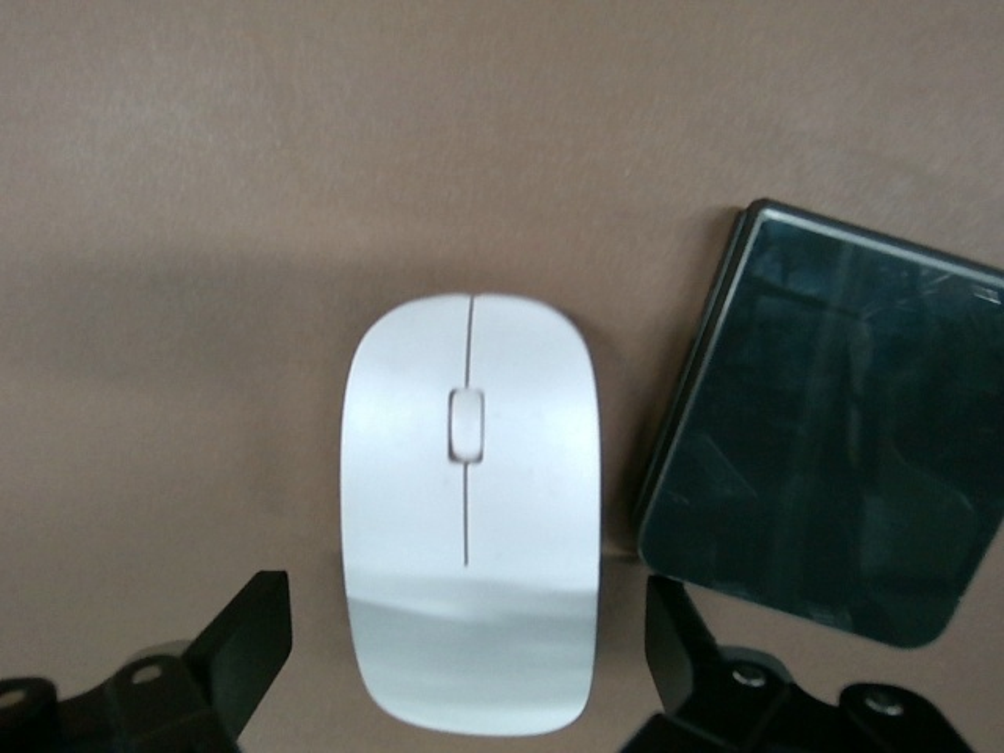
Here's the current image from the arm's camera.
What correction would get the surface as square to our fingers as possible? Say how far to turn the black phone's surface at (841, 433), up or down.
Turn it up by 5°
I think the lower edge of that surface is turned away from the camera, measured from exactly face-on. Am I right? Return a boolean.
True
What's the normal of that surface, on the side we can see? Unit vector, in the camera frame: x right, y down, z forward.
[-0.08, 0.17, -0.98]
